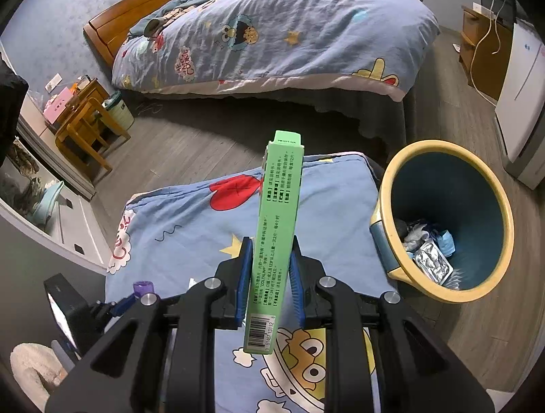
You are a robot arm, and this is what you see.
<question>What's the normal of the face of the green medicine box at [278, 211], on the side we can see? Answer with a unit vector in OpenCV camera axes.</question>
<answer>x=0.03, y=0.05, z=-1.00</answer>
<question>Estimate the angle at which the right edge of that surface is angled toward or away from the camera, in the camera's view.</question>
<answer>3° away</answer>
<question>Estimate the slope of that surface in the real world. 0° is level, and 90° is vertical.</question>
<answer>34°</answer>
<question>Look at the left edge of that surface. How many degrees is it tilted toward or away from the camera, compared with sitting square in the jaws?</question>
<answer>1° toward</answer>
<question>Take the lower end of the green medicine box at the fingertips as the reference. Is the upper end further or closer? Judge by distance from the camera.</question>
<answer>closer</answer>
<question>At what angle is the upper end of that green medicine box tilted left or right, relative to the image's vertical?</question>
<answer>8° right</answer>
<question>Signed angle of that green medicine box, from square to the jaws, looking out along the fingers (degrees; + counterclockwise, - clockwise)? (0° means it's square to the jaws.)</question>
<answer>-8</answer>
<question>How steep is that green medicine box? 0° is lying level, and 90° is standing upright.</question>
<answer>28°</answer>
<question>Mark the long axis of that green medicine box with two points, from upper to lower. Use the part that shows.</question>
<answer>[288, 131] and [256, 353]</answer>
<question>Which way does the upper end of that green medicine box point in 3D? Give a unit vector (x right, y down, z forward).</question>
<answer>x=0.13, y=-0.99, z=-0.07</answer>
